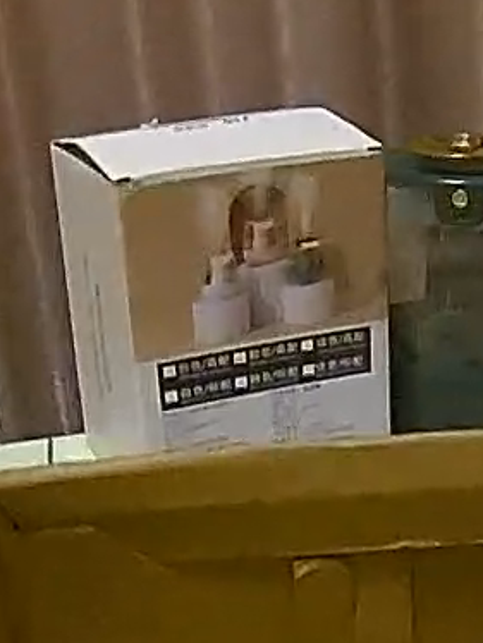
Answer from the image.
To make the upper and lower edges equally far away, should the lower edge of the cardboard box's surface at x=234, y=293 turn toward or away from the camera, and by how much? turn it toward the camera by 15 degrees
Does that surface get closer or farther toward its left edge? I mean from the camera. closer
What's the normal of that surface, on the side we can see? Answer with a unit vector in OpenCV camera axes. x=0.33, y=0.27, z=-0.90
